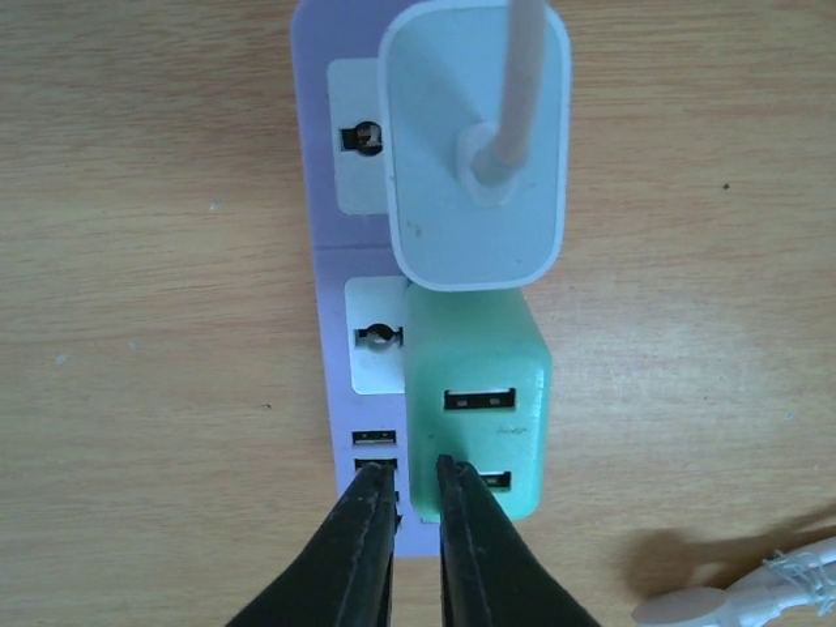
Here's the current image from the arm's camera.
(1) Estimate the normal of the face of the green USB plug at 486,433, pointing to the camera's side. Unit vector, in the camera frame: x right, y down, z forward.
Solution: [0.01, 0.35, -0.94]
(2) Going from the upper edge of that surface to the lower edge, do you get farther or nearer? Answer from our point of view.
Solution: farther
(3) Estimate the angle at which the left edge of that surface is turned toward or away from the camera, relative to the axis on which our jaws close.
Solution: 1 deg toward
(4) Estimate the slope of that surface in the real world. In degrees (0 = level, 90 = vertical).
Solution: 2 deg
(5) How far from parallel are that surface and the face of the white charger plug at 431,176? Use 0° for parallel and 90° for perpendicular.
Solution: 5 deg
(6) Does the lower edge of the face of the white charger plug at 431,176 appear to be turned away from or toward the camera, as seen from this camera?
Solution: away
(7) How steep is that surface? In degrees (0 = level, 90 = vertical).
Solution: 3 deg
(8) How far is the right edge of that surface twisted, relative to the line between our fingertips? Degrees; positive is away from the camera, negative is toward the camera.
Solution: 0
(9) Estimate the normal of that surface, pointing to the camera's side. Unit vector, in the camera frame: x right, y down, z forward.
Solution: [-0.01, 0.42, -0.91]
